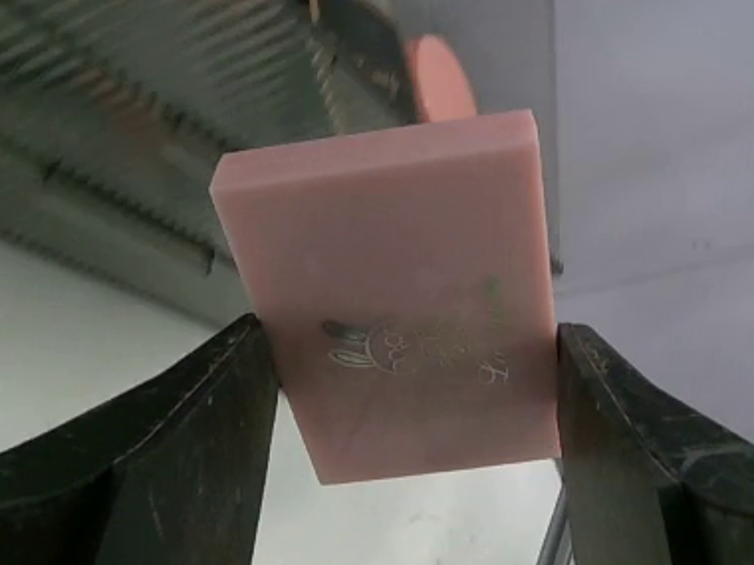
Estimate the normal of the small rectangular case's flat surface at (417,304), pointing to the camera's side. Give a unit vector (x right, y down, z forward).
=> [-0.07, 0.57, -0.82]
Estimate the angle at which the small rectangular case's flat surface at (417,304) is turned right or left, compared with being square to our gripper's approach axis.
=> Right by 1°
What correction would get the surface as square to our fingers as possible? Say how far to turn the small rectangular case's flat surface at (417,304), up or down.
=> Turn it down by 18°
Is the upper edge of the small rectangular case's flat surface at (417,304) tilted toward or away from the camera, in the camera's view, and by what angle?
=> Toward the camera by 36°
